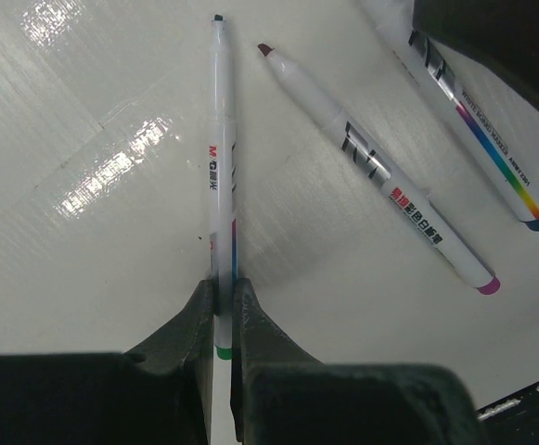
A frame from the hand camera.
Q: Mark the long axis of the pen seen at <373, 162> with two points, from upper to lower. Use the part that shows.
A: <260, 44> and <494, 292>
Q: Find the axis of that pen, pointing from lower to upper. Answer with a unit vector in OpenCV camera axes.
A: [-0.71, -0.64, -0.29]
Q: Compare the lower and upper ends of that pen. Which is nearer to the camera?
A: Upper.
